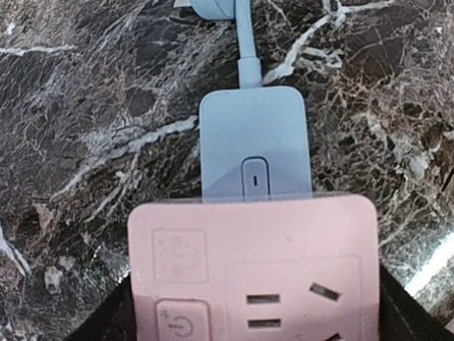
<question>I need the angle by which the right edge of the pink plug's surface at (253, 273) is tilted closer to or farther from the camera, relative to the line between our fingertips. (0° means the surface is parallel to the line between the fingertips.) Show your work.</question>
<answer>Normal (right, down, forward): (-0.08, -0.02, -1.00)
Line between the fingertips: (1.00, -0.01, -0.10)
Result: Farther from the camera by 1°.</answer>
